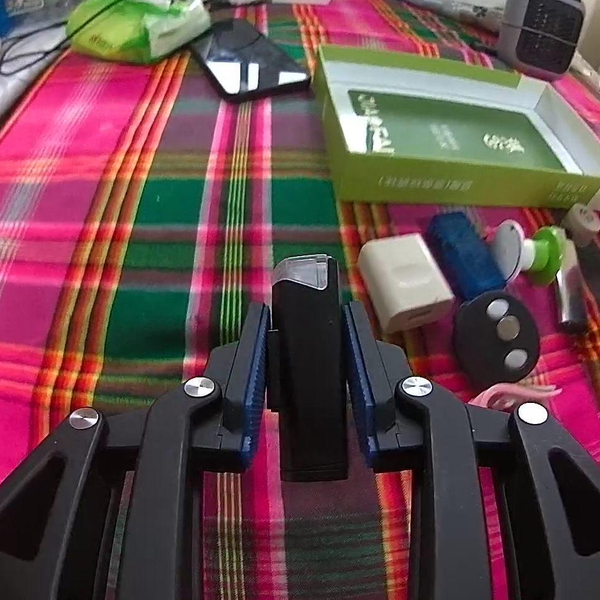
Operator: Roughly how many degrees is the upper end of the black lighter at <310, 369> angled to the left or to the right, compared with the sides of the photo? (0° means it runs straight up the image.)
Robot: 3° left
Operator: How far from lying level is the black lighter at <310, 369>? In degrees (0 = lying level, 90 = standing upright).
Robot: 14°
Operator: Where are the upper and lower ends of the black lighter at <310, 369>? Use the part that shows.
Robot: <305, 255> and <316, 481>
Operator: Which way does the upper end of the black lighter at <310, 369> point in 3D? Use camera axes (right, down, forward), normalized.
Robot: (-0.04, -0.97, 0.26)
